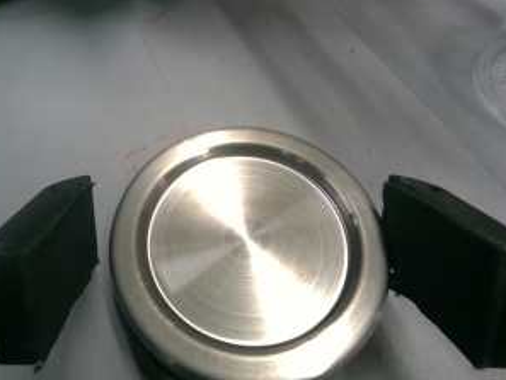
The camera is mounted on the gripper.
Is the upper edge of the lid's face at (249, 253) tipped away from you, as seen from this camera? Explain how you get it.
Normal (right, down, forward): [0.10, -0.49, -0.87]
Result: yep
